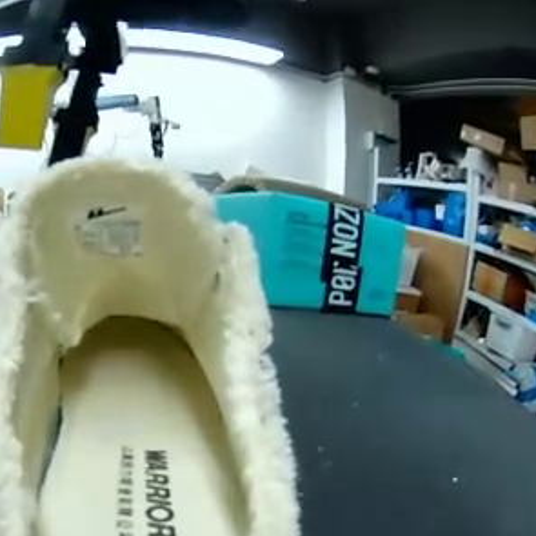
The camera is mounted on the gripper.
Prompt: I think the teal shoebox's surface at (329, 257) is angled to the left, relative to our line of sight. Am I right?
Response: No.

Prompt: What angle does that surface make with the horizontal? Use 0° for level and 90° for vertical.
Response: 89°.

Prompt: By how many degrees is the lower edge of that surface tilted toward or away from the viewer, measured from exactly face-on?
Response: Away from the viewer by 10°.

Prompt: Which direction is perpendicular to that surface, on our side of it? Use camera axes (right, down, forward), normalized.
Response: [0.40, 0.17, -0.90]

